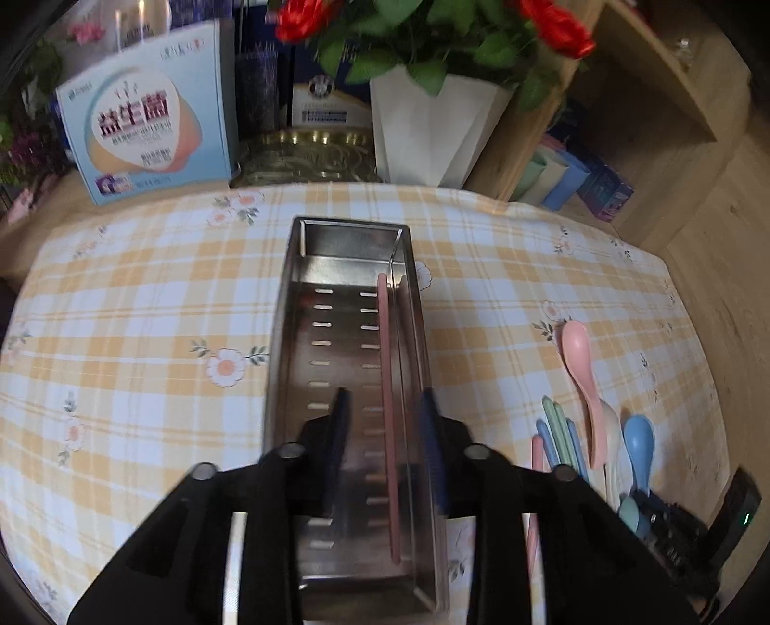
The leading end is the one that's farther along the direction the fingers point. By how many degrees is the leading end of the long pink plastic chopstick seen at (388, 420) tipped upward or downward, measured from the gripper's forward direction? 45° upward
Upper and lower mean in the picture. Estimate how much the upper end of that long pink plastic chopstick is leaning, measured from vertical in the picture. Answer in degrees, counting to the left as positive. 3
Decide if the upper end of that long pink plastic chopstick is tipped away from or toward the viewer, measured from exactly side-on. away from the viewer
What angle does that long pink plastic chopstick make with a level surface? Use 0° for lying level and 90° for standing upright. 1°
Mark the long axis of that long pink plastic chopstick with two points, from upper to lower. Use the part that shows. (381, 273) and (396, 565)
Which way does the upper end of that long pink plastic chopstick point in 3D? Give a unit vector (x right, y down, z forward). x=-0.05, y=-0.85, z=0.52
